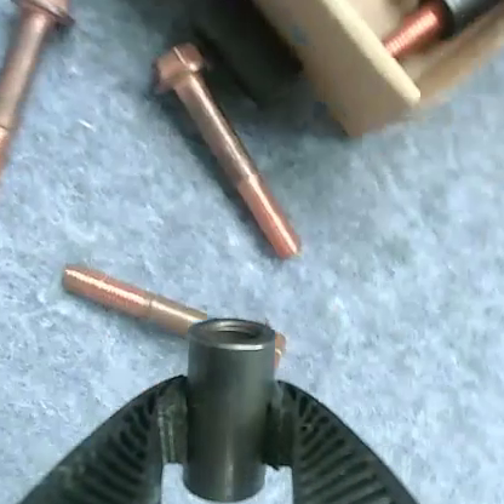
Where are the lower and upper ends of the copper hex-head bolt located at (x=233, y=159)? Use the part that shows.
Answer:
(x=293, y=255) and (x=167, y=51)
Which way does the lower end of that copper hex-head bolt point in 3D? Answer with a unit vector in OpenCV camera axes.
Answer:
(0.53, 0.83, 0.16)
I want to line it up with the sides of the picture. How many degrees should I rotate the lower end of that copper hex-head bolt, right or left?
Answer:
turn it left by 32 deg
